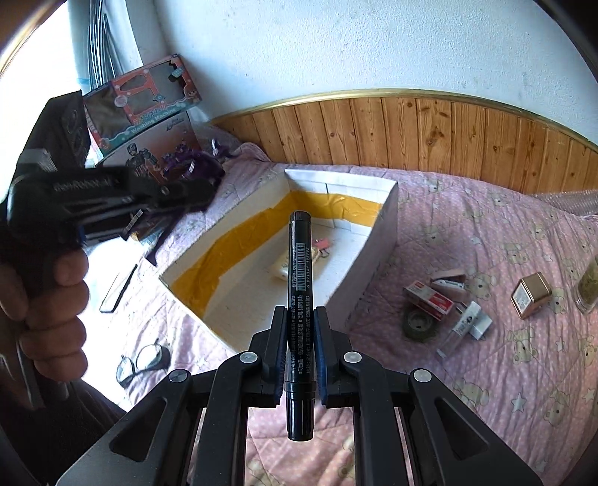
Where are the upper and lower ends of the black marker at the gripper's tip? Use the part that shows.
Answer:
[299, 211] and [300, 440]
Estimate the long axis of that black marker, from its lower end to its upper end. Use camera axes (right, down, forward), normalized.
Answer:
(0.00, -0.87, 0.50)
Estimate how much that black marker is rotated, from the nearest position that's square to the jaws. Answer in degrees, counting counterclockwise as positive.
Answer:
0
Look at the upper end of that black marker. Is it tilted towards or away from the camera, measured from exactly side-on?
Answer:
Away.
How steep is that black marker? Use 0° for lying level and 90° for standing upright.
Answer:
19 degrees.
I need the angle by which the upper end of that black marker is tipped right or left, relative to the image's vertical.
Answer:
0 degrees.
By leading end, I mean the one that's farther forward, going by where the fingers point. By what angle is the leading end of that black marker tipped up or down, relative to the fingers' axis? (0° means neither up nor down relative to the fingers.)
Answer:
48 degrees up.
